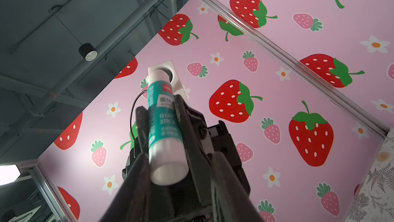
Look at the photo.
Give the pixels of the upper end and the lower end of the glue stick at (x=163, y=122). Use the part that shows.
(x=157, y=69) and (x=170, y=184)
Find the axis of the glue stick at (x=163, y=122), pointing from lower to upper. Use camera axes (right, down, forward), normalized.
x=-0.24, y=-0.73, z=0.64
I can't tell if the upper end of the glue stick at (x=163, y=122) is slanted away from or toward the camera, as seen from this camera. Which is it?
Away from the camera
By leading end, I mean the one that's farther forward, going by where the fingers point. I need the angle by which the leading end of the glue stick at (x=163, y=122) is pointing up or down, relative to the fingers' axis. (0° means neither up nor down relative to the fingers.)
7 degrees up
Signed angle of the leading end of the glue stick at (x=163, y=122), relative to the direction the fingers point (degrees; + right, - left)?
-11
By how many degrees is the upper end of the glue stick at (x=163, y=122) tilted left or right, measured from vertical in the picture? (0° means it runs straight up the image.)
7 degrees left
